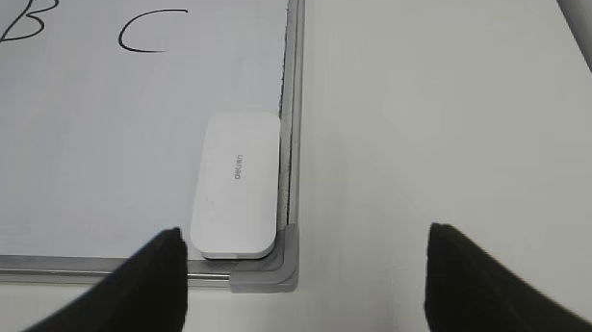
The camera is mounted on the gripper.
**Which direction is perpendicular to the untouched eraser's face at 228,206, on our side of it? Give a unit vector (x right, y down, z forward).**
[-0.03, -0.65, -0.76]

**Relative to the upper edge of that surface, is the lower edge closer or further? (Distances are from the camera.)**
closer

